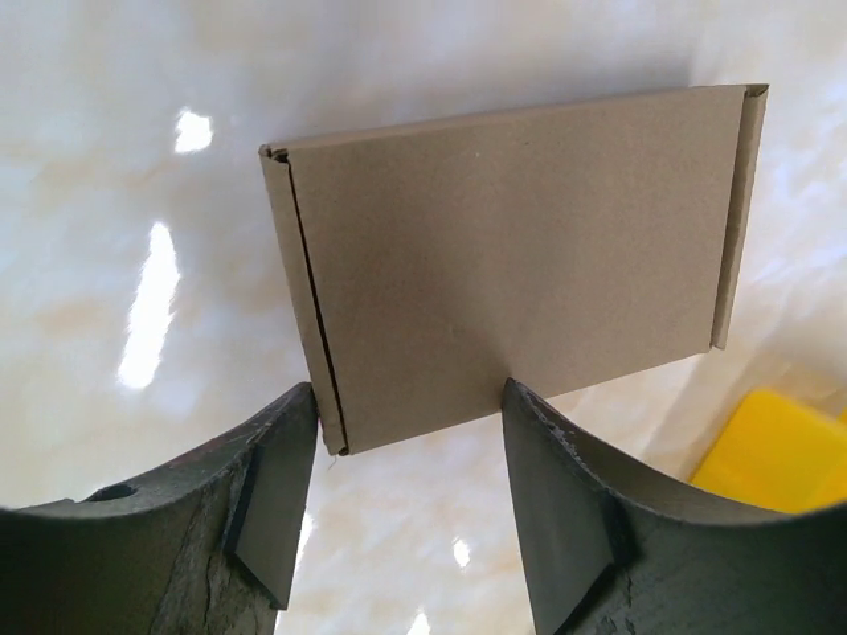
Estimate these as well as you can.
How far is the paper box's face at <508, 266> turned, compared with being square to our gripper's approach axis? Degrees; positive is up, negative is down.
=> 27
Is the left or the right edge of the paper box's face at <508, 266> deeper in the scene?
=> right
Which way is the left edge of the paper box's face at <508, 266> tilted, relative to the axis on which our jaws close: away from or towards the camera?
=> towards
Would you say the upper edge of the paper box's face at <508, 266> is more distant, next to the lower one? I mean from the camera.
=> nope
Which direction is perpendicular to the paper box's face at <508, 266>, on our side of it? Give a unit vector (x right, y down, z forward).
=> (0.28, 0.36, -0.89)
